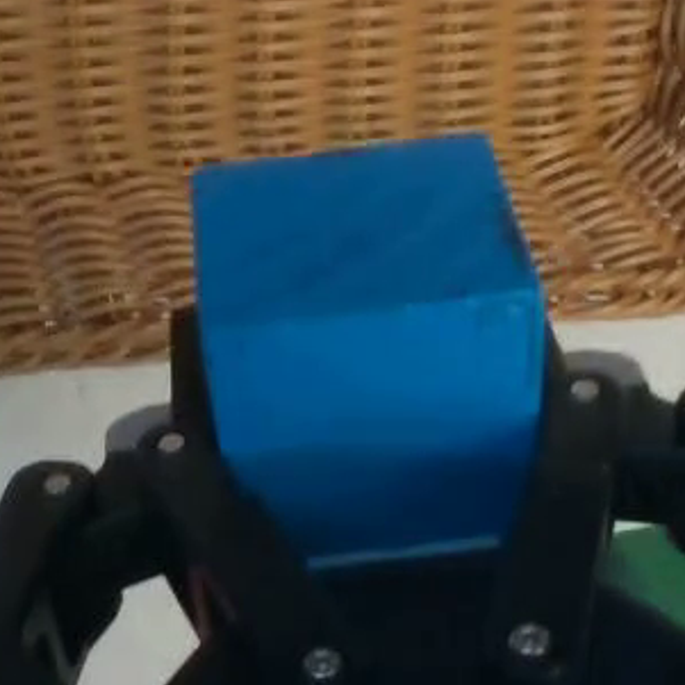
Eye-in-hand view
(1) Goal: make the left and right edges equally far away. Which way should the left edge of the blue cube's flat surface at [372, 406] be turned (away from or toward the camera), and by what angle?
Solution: turn it 7° away from the camera
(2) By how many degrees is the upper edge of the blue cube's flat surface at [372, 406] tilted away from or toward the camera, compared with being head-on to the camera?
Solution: 27° toward
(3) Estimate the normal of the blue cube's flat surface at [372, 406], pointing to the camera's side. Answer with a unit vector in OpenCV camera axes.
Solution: [0.09, 0.42, -0.91]
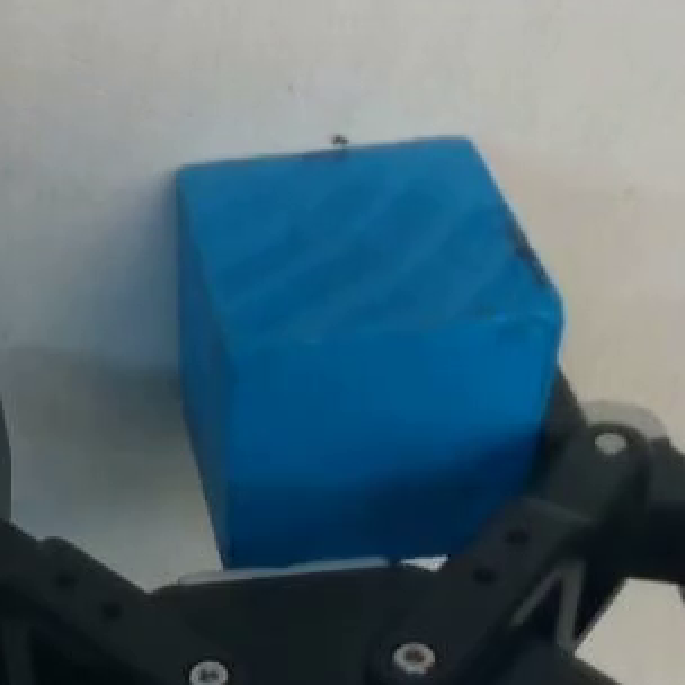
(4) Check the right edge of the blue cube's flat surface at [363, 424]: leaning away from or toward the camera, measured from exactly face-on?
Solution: away
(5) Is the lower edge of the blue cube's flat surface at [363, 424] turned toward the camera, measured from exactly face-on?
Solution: no
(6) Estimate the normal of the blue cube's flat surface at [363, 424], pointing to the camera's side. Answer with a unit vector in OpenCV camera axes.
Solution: [0.18, 0.54, -0.82]
